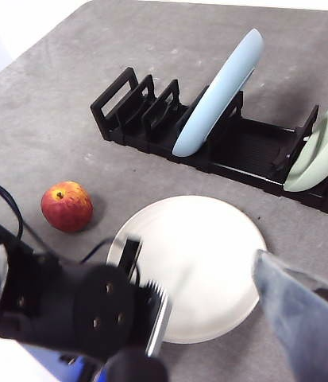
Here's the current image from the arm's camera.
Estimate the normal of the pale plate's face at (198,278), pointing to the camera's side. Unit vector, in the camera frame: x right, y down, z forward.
(-0.19, -0.61, -0.77)

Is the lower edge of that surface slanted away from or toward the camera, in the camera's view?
Toward the camera.

